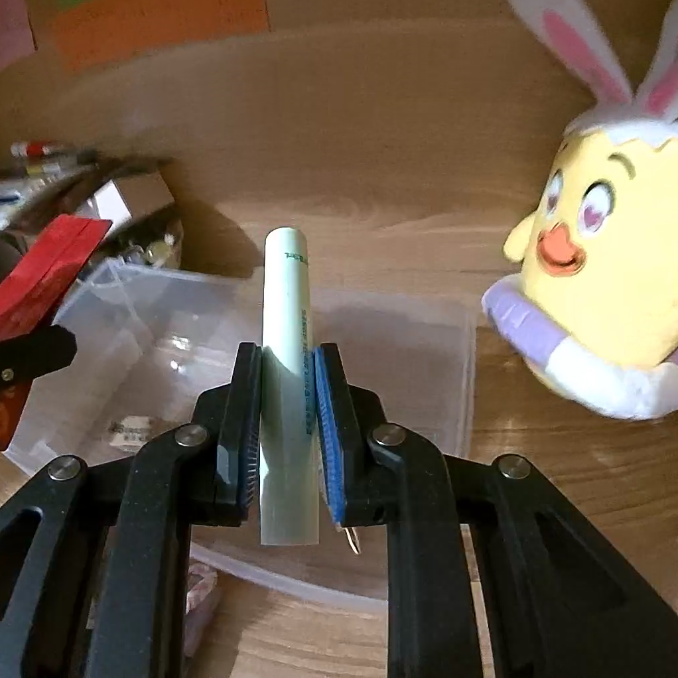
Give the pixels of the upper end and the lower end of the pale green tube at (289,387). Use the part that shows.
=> (287,227) and (290,546)
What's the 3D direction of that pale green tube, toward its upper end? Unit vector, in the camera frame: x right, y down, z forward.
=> (-0.07, -0.93, 0.37)
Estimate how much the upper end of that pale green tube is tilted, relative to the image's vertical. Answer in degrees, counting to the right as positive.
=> -1
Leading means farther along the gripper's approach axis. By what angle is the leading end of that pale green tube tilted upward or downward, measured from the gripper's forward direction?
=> Up by 42 degrees.
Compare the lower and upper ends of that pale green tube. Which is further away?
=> Upper.
